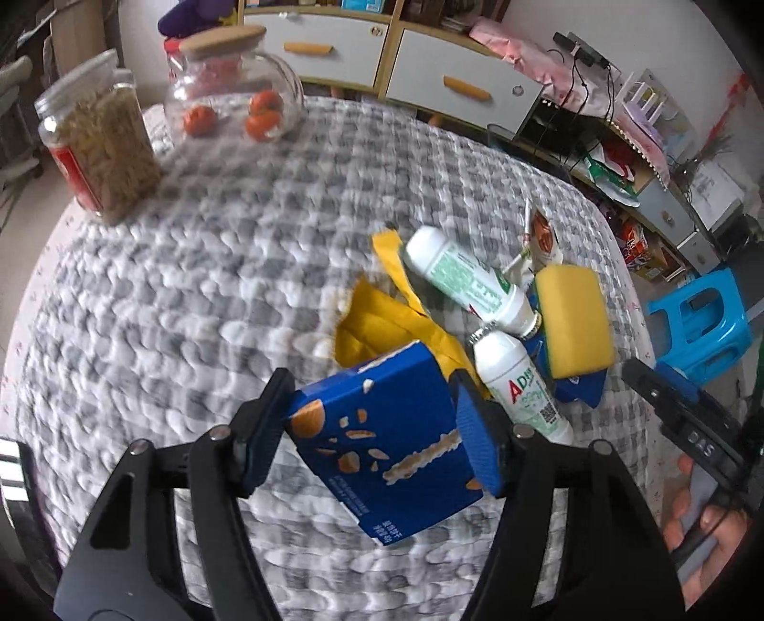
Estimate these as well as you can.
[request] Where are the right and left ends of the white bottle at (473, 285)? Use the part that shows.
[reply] (535, 334) and (409, 240)
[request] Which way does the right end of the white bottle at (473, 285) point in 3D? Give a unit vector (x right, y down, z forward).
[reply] (0.81, 0.58, -0.04)
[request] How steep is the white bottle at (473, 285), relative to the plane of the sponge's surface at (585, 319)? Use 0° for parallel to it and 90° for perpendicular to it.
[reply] 1 deg.
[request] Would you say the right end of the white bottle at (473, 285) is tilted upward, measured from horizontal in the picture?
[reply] No.
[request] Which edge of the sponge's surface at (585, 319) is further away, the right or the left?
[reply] The right edge.
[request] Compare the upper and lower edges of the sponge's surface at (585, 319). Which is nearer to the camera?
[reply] The lower edge.
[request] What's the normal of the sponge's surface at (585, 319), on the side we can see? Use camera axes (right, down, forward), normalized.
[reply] (0.18, -0.34, -0.92)
